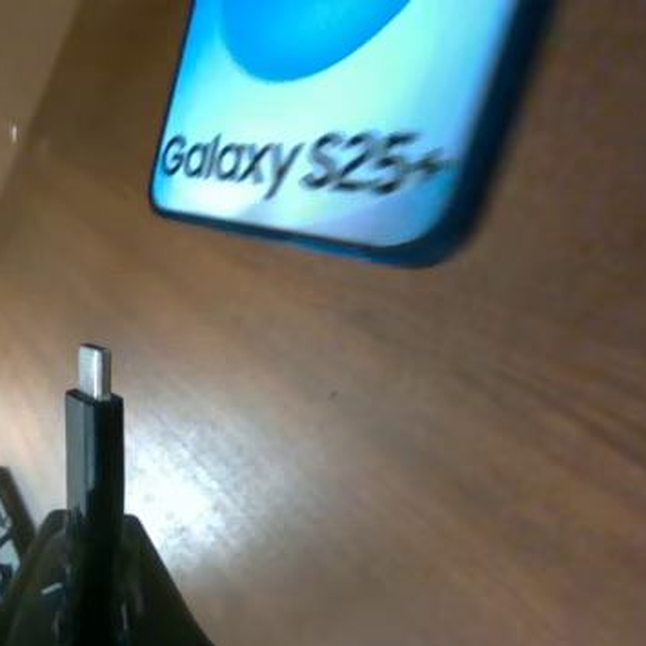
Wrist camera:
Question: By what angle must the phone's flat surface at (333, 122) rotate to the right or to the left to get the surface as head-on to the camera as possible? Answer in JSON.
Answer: {"turn": "right", "degrees": 40}

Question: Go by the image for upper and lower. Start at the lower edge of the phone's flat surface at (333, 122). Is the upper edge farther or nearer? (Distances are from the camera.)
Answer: farther

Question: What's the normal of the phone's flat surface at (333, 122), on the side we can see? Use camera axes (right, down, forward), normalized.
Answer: x=-0.61, y=-0.11, z=-0.79

